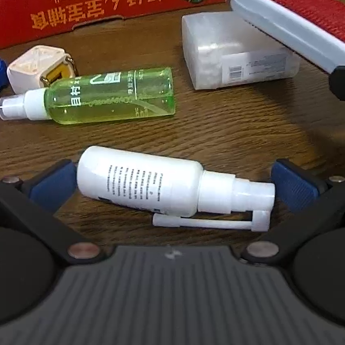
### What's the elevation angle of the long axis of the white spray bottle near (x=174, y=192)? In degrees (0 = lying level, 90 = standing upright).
13 degrees

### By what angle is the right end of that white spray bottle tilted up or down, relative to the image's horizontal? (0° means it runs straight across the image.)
Down by 15 degrees

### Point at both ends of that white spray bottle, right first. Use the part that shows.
(x=272, y=214) and (x=78, y=163)

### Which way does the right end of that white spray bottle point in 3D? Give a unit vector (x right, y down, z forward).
[0.96, 0.27, -0.01]

